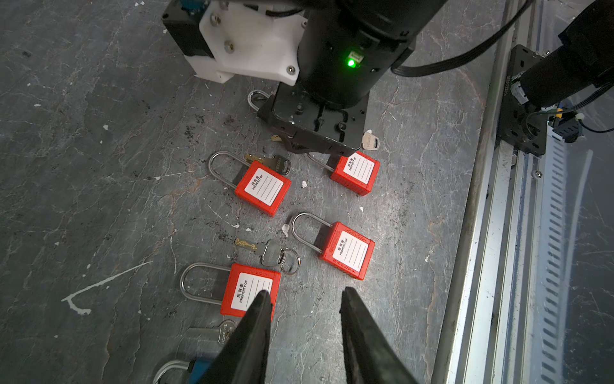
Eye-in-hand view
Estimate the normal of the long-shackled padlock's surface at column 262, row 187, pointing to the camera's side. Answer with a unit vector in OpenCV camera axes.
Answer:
[0.17, -0.26, -0.95]
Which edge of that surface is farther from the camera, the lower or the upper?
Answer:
Upper
